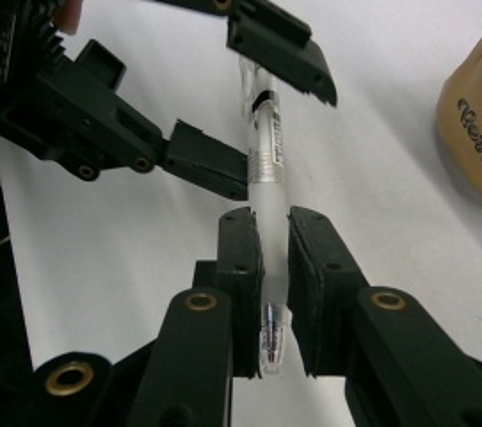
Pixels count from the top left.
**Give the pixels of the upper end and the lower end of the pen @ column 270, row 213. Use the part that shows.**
column 259, row 56 and column 280, row 372

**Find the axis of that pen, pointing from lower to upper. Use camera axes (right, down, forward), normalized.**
[-0.03, -0.89, 0.46]

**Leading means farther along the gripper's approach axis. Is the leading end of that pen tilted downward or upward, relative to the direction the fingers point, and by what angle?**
Up by 45 deg

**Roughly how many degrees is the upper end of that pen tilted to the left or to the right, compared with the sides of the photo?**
Left by 4 deg

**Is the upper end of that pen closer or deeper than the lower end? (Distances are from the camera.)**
Deeper

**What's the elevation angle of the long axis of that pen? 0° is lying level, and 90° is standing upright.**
4 deg

